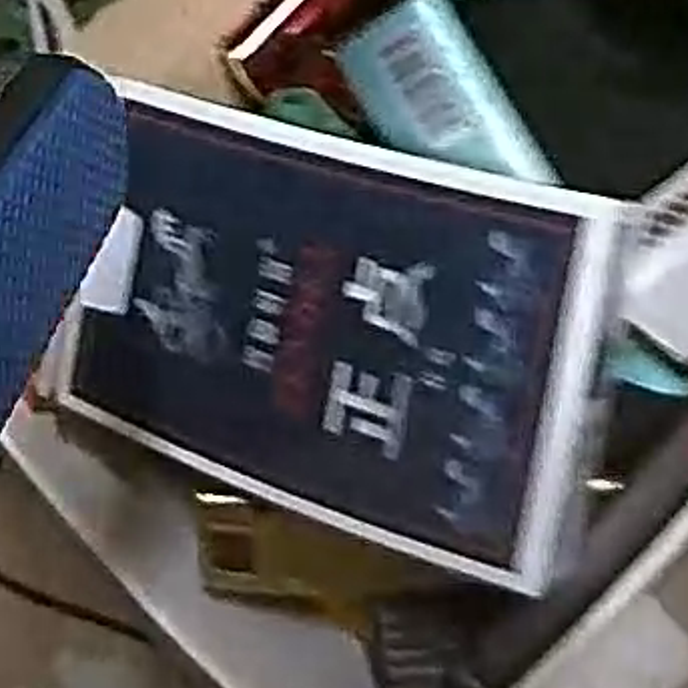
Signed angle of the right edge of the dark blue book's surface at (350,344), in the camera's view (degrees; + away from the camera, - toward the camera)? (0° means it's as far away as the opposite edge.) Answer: -30
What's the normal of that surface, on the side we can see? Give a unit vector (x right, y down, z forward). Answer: (-0.50, 0.06, -0.86)
